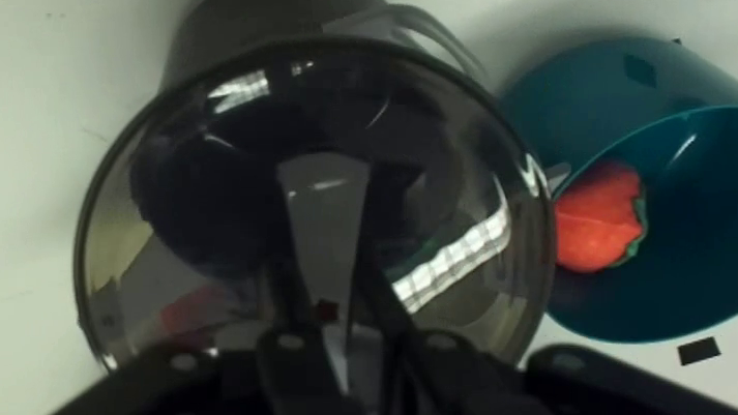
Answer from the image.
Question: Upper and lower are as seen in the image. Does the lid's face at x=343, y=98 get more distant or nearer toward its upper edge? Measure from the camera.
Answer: Nearer.

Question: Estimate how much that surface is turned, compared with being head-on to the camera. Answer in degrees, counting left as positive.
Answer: -10

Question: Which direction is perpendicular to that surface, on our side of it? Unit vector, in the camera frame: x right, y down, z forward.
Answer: x=0.19, y=0.31, z=-0.93

